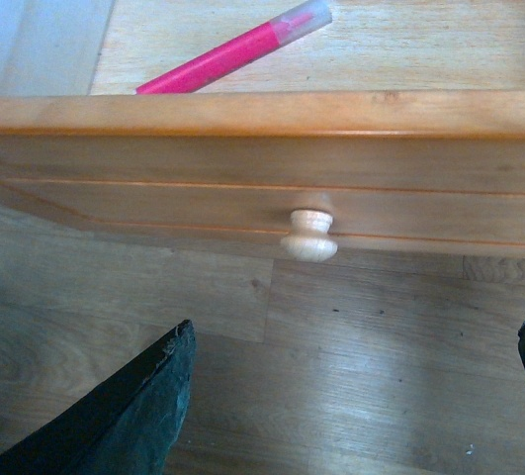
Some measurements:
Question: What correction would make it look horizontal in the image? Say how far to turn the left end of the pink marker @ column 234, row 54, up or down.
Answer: turn it up by 26°

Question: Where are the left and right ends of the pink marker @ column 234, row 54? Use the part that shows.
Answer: column 141, row 99 and column 329, row 9

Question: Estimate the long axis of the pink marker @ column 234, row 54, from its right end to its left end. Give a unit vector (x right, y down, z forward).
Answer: (-0.90, 0.40, 0.19)

